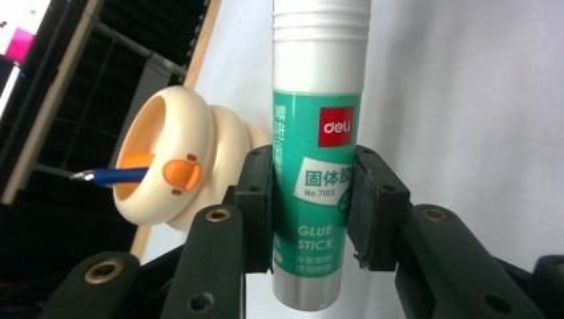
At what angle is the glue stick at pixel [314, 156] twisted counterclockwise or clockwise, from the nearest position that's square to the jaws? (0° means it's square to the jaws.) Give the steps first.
Ends: upper [323, 0]; lower [304, 309]
Axis, lower to upper (right, down, forward): [0.03, -0.96, -0.27]
Fingers: [0.00, -0.30, 0.95]
Result: CW by 2 degrees
